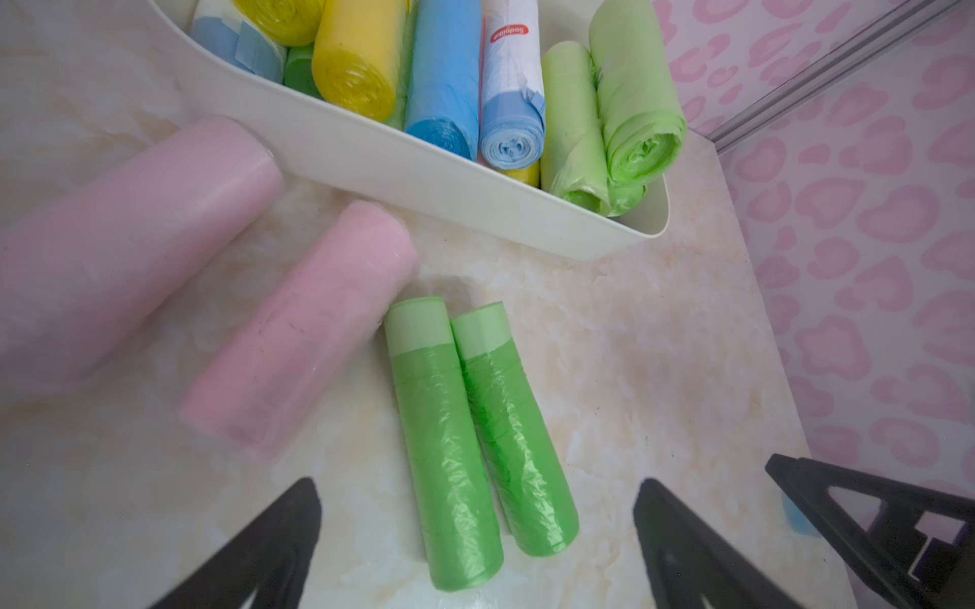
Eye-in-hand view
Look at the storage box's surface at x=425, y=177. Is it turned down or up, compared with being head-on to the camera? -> down
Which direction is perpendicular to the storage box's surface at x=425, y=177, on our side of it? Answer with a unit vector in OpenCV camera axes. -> x=-0.01, y=0.96, z=-0.27
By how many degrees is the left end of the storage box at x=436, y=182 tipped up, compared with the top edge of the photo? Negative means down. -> 20
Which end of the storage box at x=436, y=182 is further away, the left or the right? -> right
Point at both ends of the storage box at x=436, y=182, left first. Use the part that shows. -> x=145, y=76 and x=650, y=262
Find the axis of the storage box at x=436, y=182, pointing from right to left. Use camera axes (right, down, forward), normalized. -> x=-0.84, y=-0.16, z=-0.51
